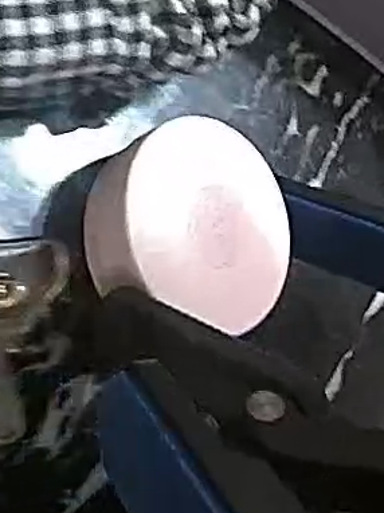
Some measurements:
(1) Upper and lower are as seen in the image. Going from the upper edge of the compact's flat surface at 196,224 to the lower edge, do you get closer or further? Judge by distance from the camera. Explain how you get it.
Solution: Normal (right, down, forward): (0.62, -0.16, -0.77)
Result: Closer
